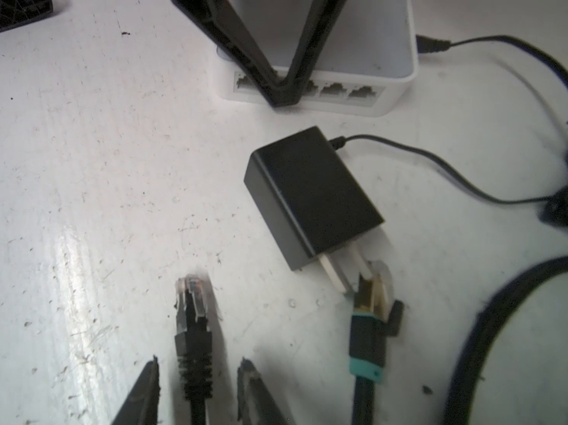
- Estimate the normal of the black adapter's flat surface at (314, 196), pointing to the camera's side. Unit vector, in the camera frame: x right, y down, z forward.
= [0.25, -0.39, -0.89]
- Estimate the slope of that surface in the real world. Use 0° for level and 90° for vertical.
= 1 degree
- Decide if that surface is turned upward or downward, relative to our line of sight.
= Up
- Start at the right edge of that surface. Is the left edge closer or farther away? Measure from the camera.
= Closer
